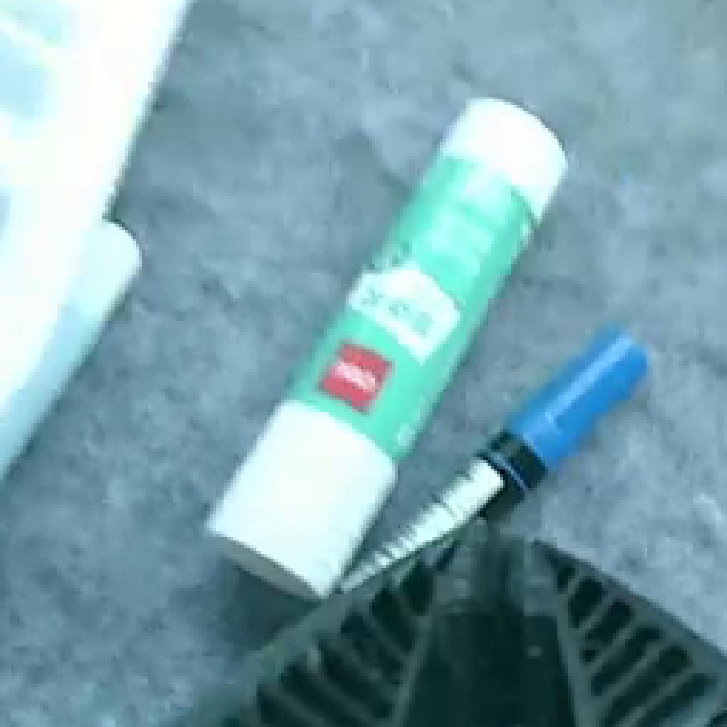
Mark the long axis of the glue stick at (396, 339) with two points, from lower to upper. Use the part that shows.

(259, 574) and (527, 113)

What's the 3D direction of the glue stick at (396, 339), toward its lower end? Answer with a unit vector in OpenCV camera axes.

x=-0.48, y=0.83, z=-0.29

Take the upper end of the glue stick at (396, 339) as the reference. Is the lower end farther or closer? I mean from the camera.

closer

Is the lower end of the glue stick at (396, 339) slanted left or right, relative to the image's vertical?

left

